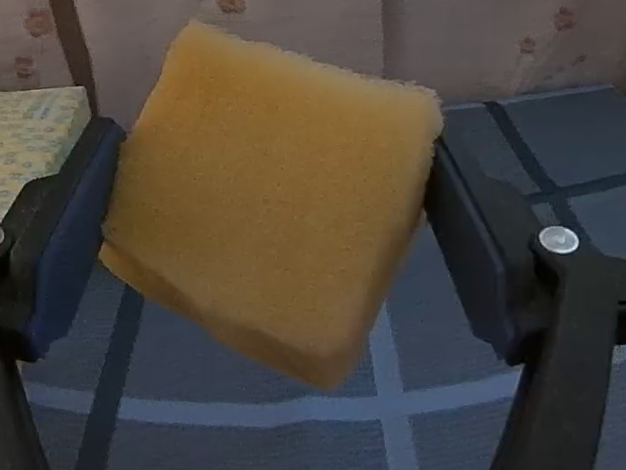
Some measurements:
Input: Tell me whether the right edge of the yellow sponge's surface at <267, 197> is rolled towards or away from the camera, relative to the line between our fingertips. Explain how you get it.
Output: Normal (right, down, forward): [-0.13, -0.26, -0.96]
Line between the fingertips: [1.00, -0.02, 0.08]
Result: towards
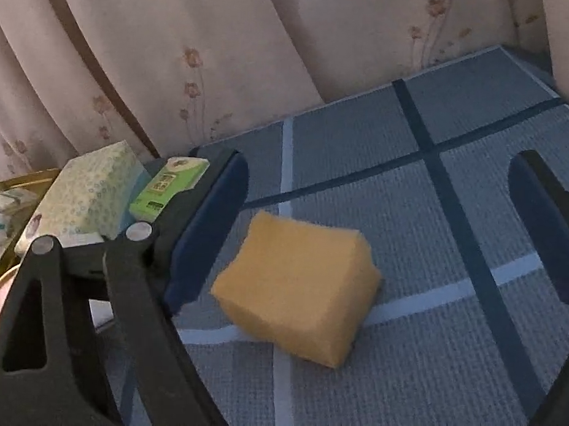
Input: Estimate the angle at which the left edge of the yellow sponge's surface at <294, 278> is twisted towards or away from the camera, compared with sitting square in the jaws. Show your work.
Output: Normal (right, down, forward): [-0.43, -0.62, -0.66]
Line between the fingertips: [0.97, 0.05, -0.23]
Result: away by 17°
